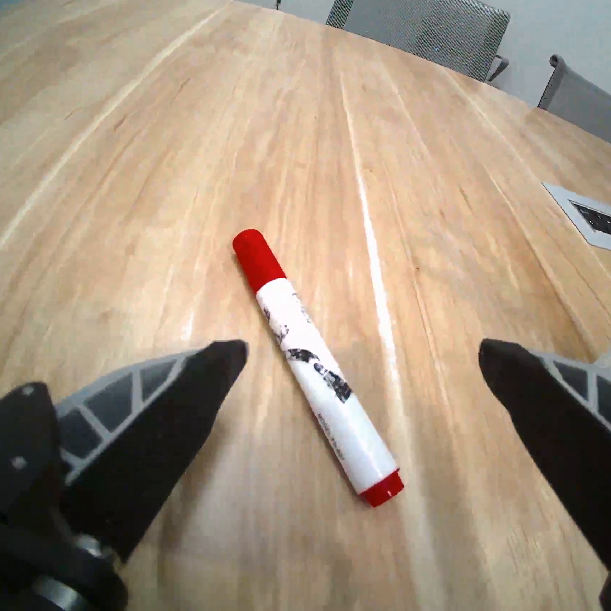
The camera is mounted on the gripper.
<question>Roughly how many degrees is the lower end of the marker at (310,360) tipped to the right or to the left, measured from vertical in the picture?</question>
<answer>to the right by 29 degrees</answer>
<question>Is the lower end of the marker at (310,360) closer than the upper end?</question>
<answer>yes</answer>
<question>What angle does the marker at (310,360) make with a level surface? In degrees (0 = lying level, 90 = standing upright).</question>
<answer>0 degrees</answer>
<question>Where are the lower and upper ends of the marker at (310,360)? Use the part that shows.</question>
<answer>(389,499) and (243,231)</answer>
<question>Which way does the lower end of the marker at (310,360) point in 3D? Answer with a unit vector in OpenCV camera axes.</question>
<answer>(0.44, 0.78, -0.45)</answer>
